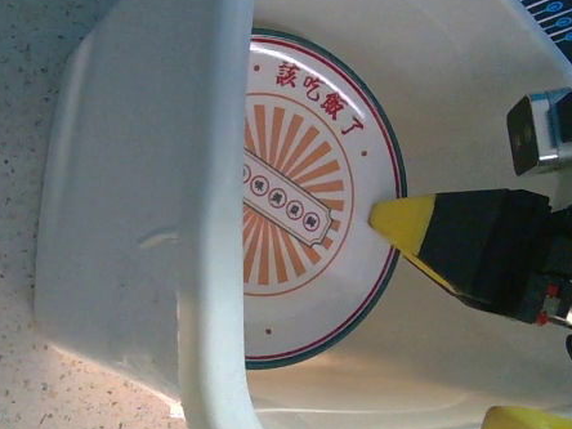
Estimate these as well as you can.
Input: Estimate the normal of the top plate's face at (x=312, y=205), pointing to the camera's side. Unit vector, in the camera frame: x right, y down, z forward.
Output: x=0.39, y=0.06, z=-0.92
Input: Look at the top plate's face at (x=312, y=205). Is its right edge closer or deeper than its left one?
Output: Deeper
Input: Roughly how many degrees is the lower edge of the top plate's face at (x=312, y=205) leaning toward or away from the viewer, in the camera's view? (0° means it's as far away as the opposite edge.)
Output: Away from the viewer by 3 degrees
